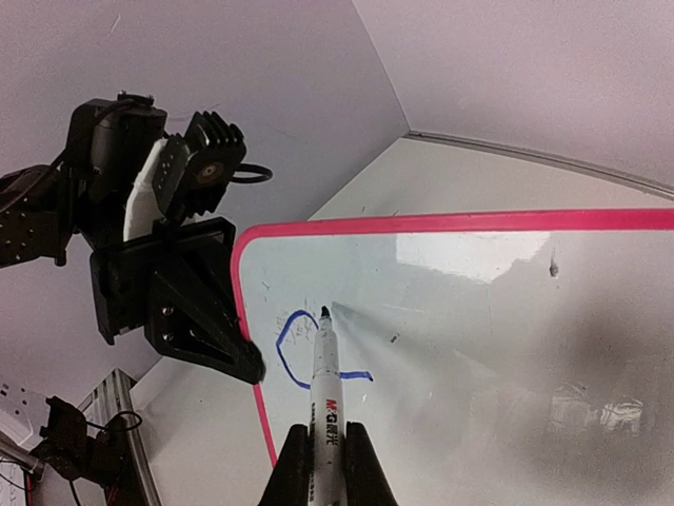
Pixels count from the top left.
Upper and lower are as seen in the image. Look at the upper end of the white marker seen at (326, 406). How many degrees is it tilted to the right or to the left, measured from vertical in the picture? 0°
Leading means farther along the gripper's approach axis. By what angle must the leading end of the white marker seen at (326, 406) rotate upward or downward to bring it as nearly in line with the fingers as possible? 0°
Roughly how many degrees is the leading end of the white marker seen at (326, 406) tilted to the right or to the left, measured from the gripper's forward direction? 0°
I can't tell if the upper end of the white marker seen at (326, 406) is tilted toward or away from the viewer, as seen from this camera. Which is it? Away
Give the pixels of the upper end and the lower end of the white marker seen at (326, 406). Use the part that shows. (326, 307) and (326, 505)
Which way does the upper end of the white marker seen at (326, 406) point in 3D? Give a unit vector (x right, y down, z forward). [-0.03, -0.45, 0.89]
